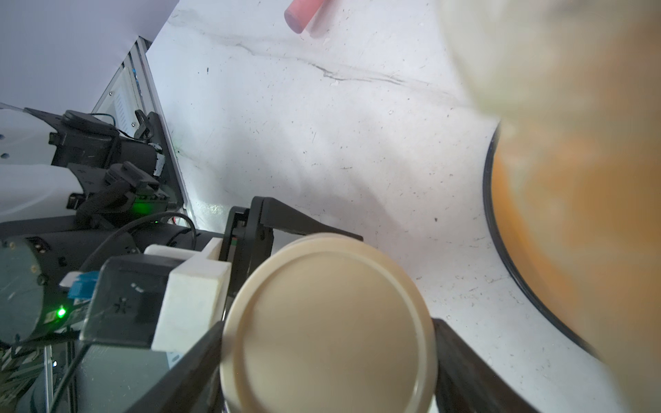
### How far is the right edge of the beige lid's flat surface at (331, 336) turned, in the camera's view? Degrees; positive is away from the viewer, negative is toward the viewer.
-2

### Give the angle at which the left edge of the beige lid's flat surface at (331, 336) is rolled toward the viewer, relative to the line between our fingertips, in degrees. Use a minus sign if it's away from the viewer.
-2

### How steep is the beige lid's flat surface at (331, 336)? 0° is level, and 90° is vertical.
24°

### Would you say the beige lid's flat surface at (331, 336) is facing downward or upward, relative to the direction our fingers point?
Upward

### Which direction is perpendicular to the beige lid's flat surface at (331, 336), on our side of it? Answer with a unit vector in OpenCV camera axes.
[-0.03, -0.05, -1.00]

